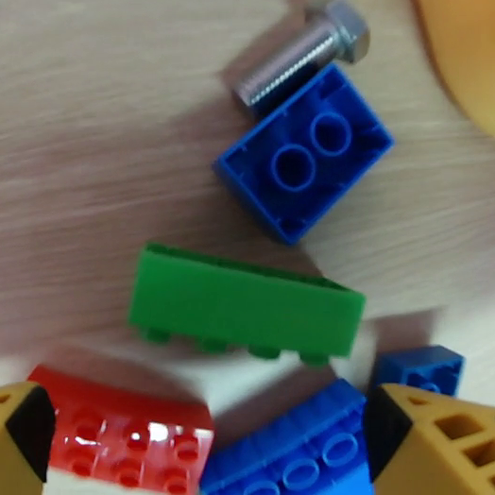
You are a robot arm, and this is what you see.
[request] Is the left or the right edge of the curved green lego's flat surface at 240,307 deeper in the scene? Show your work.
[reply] Normal (right, down, forward): x=0.19, y=0.14, z=-0.97
Result: Right
